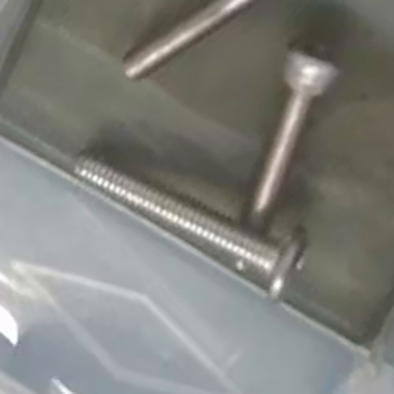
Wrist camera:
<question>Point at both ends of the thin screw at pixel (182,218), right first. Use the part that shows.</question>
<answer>(294,273) and (74,165)</answer>
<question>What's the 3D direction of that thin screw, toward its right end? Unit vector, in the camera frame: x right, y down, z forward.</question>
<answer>[0.91, 0.41, 0.01]</answer>
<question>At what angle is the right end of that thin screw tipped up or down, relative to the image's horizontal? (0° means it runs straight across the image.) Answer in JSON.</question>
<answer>{"direction": "down", "degrees": 26}</answer>
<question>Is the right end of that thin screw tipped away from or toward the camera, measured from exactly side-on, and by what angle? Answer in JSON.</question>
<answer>{"direction": "none", "degrees": 0}</answer>
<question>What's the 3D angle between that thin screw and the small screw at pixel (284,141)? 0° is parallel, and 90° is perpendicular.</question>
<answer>85 deg.</answer>
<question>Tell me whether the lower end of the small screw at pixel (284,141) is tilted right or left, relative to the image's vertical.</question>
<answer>Left.</answer>
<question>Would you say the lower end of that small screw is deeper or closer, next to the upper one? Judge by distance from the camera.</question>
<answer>Deeper.</answer>
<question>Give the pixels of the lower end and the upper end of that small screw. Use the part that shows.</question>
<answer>(254,227) and (314,55)</answer>
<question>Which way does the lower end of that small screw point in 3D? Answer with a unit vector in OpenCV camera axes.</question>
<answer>[-0.29, 0.82, 0.49]</answer>
